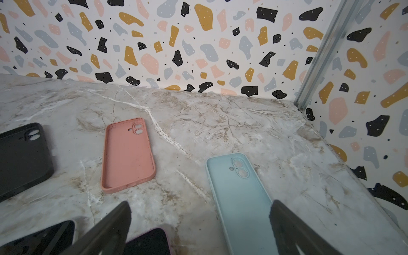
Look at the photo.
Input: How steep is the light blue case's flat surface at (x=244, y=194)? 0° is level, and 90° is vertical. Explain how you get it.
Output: Normal (right, down, forward): x=0.02, y=-0.77, z=-0.63
Up: x=0.07, y=-0.79, z=-0.61
Result: 3°
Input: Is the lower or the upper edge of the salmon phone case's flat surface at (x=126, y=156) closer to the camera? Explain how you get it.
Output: Normal (right, down, forward): x=0.06, y=-0.77, z=-0.63
Result: Lower
